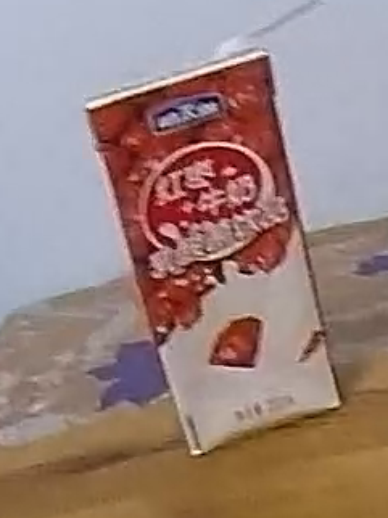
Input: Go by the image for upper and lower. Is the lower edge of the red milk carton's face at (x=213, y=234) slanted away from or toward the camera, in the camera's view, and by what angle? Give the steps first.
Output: Normal (right, down, forward): x=0.11, y=0.25, z=-0.96
Result: away by 13°
